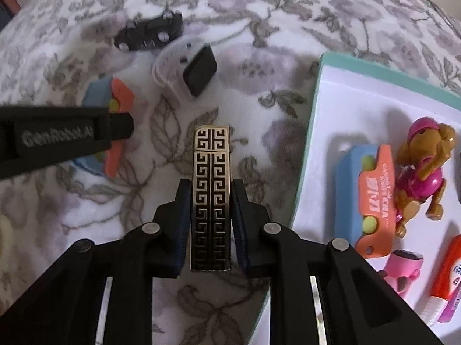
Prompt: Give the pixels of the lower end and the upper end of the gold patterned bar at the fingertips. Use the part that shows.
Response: (211, 271) and (211, 125)

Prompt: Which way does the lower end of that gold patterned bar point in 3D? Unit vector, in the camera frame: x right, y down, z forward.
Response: [0.03, 0.98, -0.20]

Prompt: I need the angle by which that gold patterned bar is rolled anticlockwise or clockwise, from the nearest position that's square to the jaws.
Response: 0°.

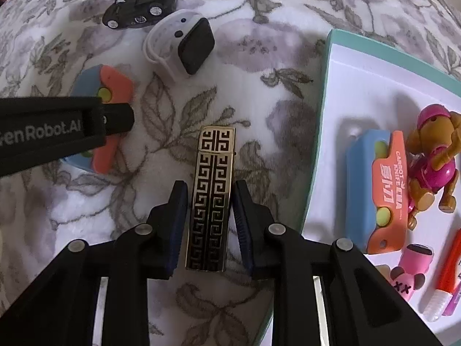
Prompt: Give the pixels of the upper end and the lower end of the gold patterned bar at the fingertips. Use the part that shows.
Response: (220, 126) and (204, 270)

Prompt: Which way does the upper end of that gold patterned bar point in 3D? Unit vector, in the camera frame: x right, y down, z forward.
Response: [0.08, -0.97, 0.22]

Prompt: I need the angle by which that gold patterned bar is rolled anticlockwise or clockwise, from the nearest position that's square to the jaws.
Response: 8° clockwise.

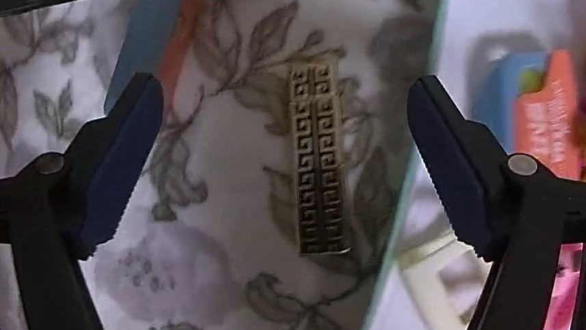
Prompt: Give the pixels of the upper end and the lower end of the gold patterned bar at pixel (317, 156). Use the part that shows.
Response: (309, 53) and (324, 258)

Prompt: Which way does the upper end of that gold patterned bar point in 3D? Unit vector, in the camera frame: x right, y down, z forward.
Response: [-0.06, -1.00, 0.06]

